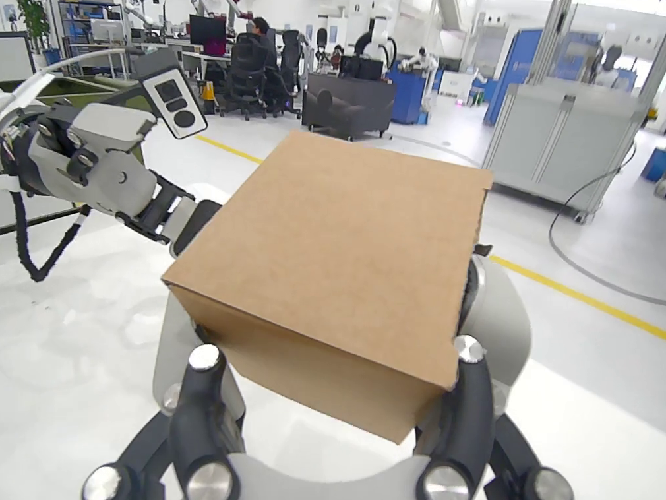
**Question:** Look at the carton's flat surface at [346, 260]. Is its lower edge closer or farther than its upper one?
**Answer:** closer

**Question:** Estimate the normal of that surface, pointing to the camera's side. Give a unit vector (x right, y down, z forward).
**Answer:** (-0.02, -0.64, -0.77)

